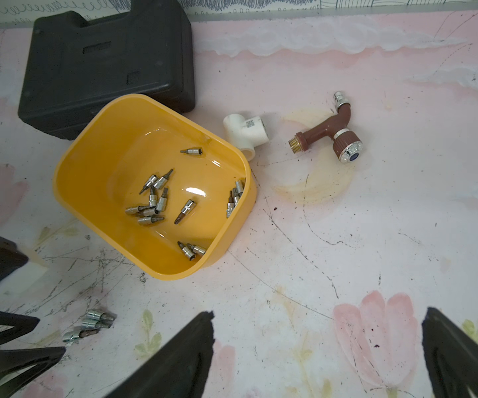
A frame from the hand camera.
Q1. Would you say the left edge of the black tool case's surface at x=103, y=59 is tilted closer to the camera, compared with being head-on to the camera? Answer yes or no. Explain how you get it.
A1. Normal (right, down, forward): (-0.36, -0.25, -0.90)
Result: no

